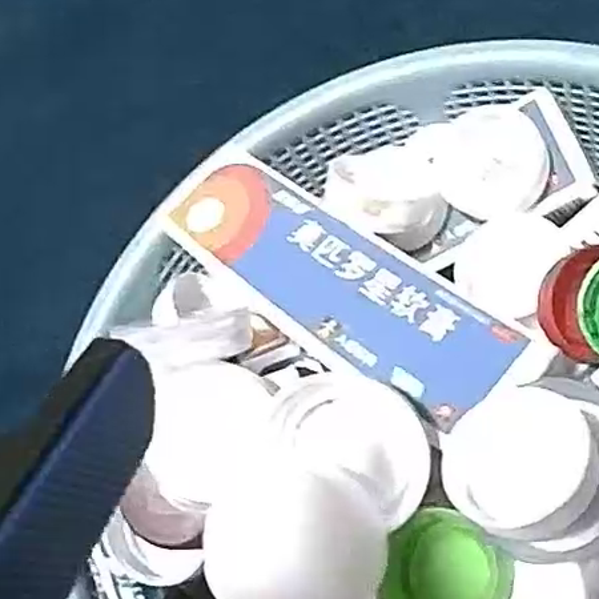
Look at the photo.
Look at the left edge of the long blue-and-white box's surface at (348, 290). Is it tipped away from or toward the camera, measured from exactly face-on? Away
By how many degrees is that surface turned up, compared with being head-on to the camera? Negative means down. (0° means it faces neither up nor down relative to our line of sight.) 33
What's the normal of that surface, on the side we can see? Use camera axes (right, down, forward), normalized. [-0.37, -0.51, -0.78]
